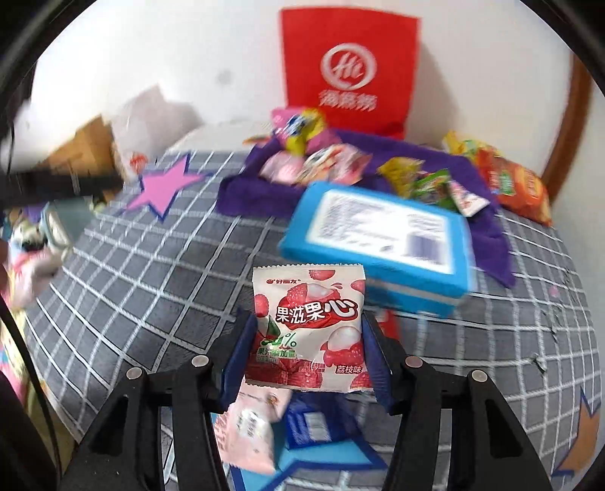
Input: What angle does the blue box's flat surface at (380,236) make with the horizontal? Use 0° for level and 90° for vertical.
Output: 4 degrees
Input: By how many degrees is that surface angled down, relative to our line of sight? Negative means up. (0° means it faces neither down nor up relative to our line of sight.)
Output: -41
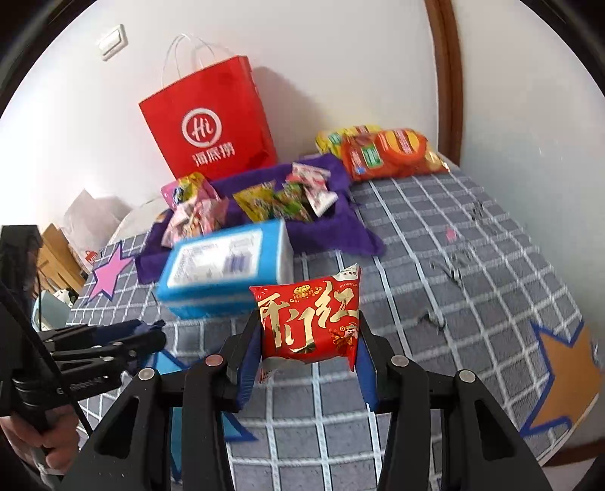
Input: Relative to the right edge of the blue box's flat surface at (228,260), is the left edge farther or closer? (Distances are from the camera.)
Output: farther
